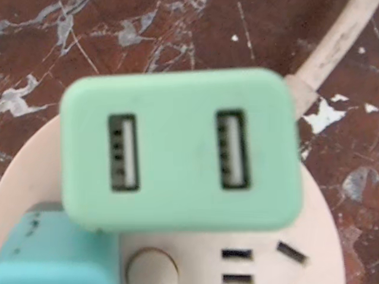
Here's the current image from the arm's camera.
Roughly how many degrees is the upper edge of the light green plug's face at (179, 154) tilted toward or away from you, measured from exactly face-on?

4 degrees toward

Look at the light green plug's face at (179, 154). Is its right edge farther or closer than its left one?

farther

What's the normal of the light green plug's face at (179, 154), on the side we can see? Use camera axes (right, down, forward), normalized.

x=0.19, y=0.04, z=-0.98

